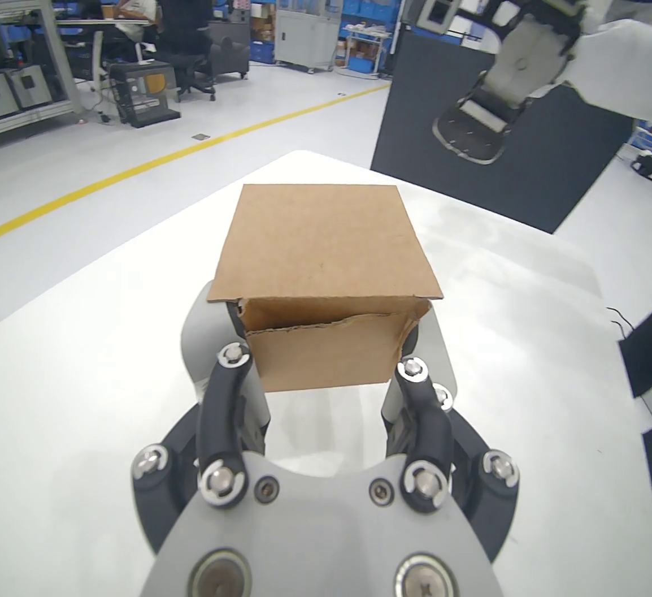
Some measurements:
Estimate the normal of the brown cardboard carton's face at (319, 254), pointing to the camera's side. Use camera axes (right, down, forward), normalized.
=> x=0.04, y=-0.63, z=-0.78
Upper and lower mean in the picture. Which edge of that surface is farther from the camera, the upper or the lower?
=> The upper edge.
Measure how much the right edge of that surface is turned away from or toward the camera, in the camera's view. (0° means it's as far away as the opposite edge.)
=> 2° away from the camera.
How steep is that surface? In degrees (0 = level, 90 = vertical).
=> 7°.
